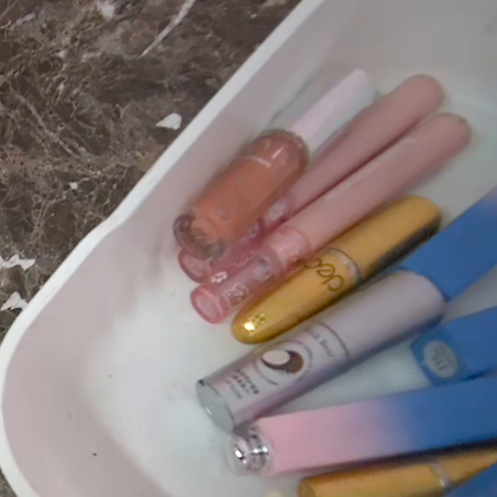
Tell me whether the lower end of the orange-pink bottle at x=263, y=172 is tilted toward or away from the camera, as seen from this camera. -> toward
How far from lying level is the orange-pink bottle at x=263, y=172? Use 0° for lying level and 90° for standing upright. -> 1°
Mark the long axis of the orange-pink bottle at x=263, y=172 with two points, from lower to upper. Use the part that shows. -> x=189, y=254 and x=358, y=67
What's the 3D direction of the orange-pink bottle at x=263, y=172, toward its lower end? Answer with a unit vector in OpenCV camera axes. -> [-0.53, 0.66, -0.54]
